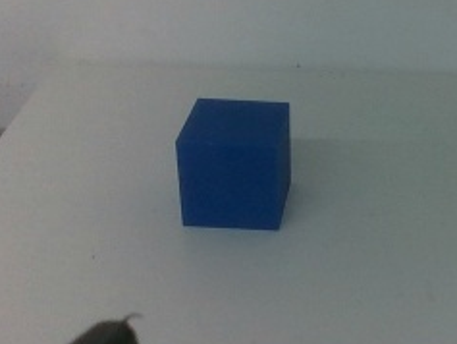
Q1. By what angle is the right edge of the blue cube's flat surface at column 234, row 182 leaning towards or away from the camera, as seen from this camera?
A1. 12 degrees towards

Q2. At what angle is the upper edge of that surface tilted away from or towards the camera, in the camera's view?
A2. 33 degrees towards

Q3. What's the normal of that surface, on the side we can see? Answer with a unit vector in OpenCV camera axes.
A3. x=-0.18, y=0.53, z=-0.83

